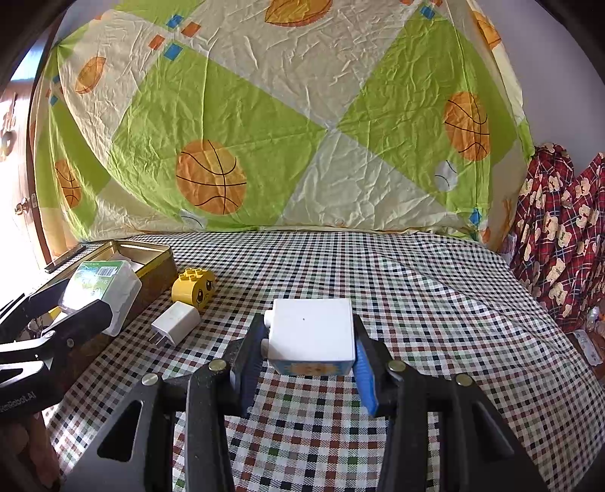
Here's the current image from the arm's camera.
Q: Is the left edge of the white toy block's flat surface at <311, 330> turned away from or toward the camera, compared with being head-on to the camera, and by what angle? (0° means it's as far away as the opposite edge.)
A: 1° away from the camera.
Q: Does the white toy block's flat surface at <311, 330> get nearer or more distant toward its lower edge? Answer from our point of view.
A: Nearer.
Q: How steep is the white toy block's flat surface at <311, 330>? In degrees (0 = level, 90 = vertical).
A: 22°.
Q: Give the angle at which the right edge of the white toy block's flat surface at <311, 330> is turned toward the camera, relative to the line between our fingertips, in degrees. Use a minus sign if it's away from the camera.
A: 3
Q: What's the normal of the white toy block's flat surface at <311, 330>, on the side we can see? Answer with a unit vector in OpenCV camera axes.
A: (-0.05, -0.69, -0.72)
